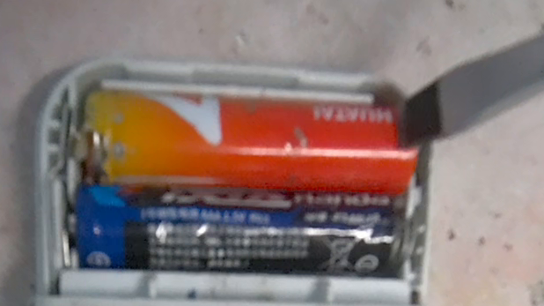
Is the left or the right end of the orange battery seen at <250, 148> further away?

Right

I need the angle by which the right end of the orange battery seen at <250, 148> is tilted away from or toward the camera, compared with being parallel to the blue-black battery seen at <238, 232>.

Toward by 1°

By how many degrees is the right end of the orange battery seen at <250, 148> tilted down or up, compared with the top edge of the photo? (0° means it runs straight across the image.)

Down by 1°

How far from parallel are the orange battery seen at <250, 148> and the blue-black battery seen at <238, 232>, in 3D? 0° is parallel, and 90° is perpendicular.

1°

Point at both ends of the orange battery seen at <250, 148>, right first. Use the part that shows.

<418, 153> and <85, 144>

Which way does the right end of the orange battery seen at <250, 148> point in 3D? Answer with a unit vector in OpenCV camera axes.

x=0.98, y=0.04, z=0.17

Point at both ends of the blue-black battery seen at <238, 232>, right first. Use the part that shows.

<405, 236> and <72, 229>

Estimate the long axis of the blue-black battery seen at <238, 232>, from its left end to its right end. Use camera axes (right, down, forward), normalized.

x=0.98, y=0.05, z=0.19

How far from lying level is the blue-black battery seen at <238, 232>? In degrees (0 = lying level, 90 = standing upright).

3°

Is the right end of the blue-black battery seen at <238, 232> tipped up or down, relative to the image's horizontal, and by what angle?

Down by 1°

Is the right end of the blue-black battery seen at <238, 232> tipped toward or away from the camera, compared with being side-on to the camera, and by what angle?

Away by 9°

